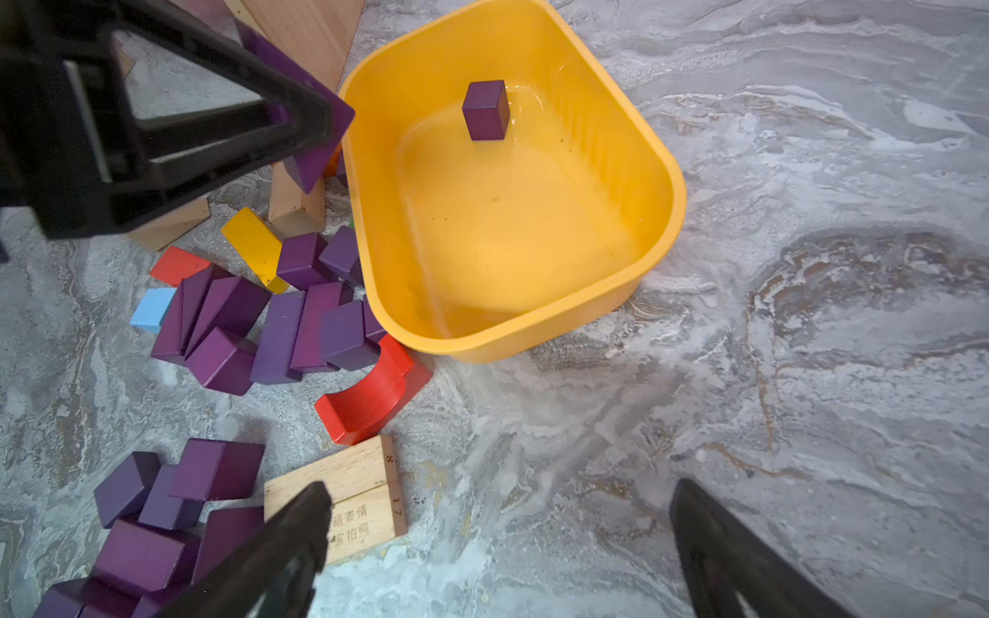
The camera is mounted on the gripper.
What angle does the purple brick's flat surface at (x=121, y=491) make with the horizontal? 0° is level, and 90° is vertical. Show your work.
Normal (right, down, forward): (-0.20, -0.41, -0.89)
Up: (-0.22, -0.40, -0.89)
Result: 1 deg
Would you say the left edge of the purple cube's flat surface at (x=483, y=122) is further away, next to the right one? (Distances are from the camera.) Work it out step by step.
Normal (right, down, forward): (-0.17, 0.90, -0.41)
Result: yep
